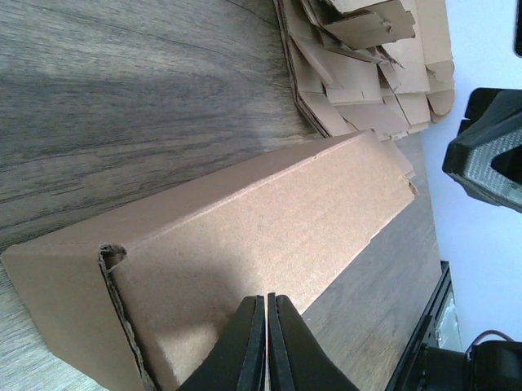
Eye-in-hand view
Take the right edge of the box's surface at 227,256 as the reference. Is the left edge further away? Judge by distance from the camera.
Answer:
No.
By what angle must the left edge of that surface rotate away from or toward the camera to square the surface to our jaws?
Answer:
Turn it 44 deg away from the camera.
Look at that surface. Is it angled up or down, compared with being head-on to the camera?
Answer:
Up.
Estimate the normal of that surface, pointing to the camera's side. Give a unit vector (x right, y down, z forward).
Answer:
[0.68, -0.28, -0.68]
